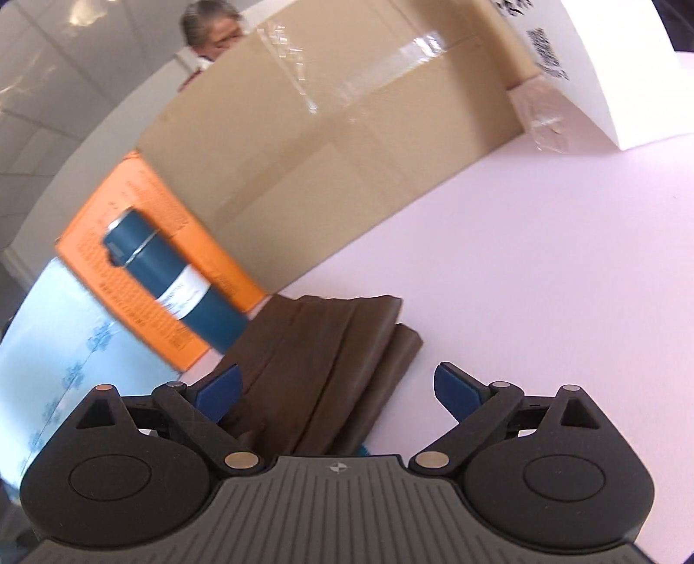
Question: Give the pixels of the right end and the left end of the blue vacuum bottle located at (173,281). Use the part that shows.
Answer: (236,339) and (114,219)

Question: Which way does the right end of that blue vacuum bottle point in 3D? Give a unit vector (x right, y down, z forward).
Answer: [0.56, 0.68, 0.47]

